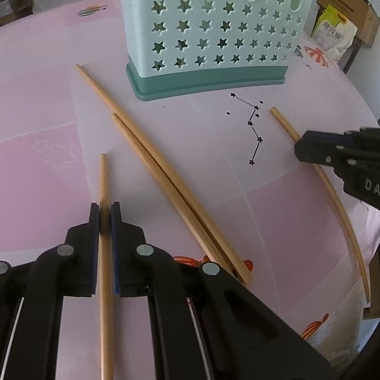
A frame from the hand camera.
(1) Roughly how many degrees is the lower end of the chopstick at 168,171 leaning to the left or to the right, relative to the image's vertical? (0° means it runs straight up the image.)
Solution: To the right by 38°
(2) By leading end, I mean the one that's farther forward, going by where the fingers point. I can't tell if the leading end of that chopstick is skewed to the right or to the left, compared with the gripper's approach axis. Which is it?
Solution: To the left
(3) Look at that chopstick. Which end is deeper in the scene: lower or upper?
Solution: The upper end
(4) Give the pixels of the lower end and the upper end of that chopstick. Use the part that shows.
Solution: 248,282 and 76,65
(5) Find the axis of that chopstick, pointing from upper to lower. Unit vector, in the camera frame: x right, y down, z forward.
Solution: x=0.62, y=0.77, z=-0.17
